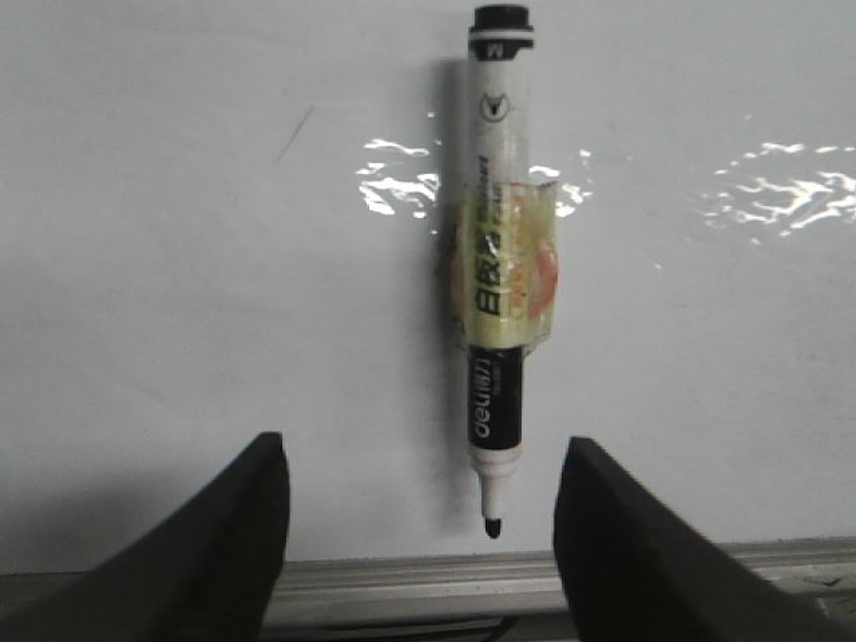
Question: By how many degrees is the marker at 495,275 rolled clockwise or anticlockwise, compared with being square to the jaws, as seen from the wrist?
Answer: Anticlockwise by 3 deg

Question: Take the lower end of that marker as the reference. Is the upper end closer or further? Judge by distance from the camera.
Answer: Closer

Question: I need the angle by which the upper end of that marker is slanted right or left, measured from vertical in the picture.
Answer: 0 deg

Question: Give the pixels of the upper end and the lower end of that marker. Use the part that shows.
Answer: 498,5 and 494,538

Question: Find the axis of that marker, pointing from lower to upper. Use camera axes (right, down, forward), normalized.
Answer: (-0.01, -0.98, -0.22)

